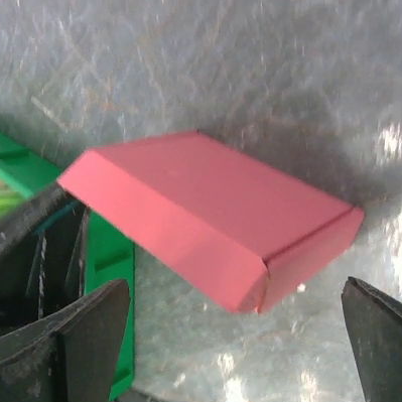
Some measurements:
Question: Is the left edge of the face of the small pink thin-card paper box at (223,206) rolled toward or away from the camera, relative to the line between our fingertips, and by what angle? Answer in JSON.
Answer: {"direction": "toward", "degrees": 9}

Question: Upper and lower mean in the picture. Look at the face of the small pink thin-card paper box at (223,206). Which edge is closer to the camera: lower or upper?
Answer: the lower edge

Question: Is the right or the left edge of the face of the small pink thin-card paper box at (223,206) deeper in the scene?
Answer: the right edge

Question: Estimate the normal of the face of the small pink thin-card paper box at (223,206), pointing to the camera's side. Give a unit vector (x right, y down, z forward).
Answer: x=0.10, y=-0.86, z=-0.50

